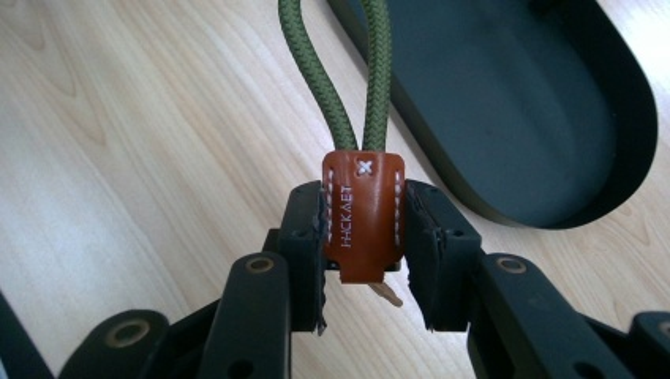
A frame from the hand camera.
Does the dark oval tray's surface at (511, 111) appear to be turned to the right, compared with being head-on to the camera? Yep
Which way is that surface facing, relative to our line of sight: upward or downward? Up
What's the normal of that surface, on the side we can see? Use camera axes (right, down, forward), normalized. (0.07, -0.11, -0.99)
